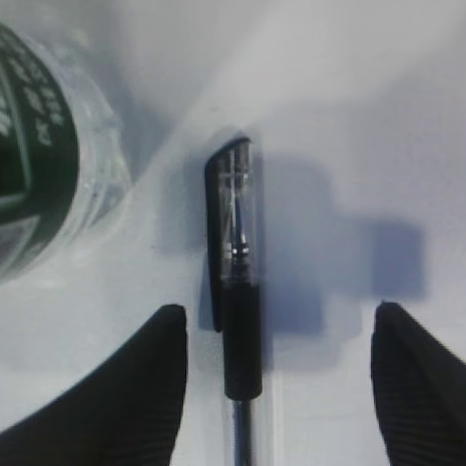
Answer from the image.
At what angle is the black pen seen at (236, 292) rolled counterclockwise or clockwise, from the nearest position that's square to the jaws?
Counterclockwise by 4°
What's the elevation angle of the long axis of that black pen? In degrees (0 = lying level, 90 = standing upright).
1°
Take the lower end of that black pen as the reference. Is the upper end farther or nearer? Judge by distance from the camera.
Nearer
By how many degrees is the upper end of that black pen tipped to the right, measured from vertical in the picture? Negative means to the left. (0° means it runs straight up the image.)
-4
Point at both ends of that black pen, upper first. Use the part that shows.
(224, 138) and (248, 465)
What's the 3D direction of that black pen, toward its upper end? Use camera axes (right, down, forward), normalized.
x=-0.07, y=-0.98, z=-0.16
